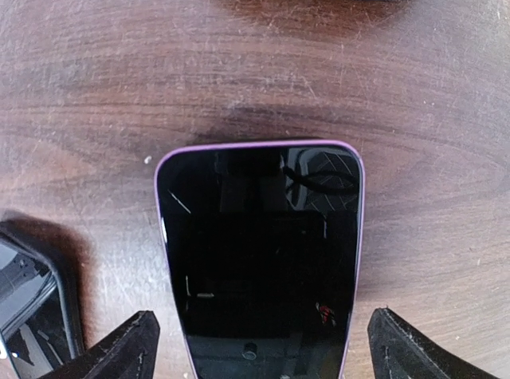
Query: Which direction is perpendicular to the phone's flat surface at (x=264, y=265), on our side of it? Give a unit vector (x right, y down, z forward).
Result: [0.02, 0.14, -0.99]
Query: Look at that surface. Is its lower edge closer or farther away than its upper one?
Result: farther away
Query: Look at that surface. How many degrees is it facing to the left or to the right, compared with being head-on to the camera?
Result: right by 3 degrees
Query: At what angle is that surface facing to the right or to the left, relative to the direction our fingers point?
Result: right by 3 degrees
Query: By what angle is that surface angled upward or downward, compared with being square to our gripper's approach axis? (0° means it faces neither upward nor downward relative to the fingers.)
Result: up by 16 degrees
